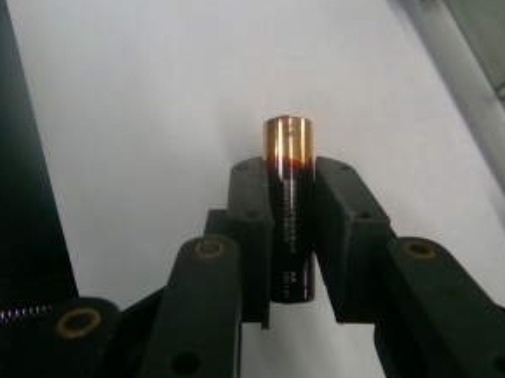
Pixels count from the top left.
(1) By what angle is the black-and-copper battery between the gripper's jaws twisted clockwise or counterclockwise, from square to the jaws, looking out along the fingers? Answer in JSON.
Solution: {"direction": "counterclockwise", "degrees": 1}
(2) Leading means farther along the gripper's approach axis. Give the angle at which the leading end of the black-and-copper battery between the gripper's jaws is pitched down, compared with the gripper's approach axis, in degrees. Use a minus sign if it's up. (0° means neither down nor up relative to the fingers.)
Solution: -61
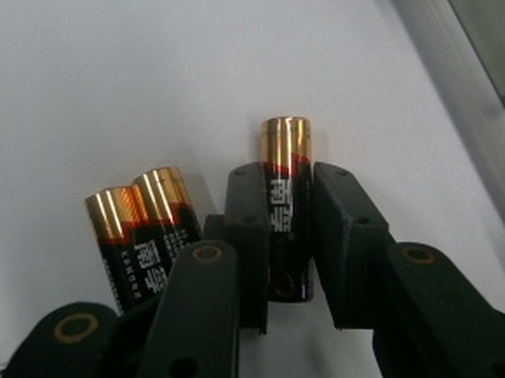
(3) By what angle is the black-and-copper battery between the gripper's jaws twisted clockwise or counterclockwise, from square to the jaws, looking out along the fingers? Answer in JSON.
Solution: {"direction": "counterclockwise", "degrees": 2}
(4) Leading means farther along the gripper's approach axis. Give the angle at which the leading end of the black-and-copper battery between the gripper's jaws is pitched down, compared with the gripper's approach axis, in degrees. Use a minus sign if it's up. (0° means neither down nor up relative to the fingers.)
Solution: -68
